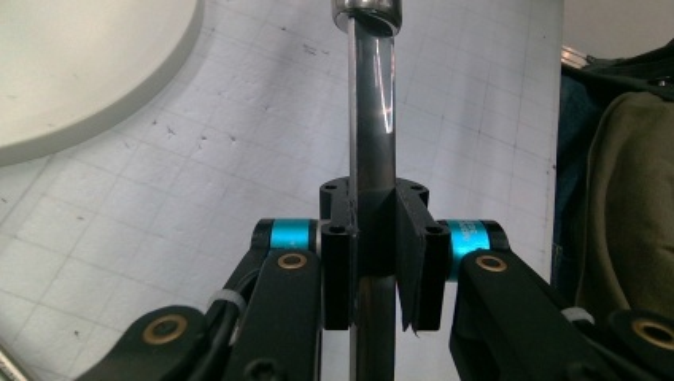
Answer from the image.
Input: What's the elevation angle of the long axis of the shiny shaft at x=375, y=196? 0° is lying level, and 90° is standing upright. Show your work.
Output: Ends: upper x=371, y=16; lower x=378, y=380
Axis, lower to upper (right, down, forward): (-0.01, -1.00, 0.03)
Up: (0.18, -0.35, -0.92)
Result: 19 degrees
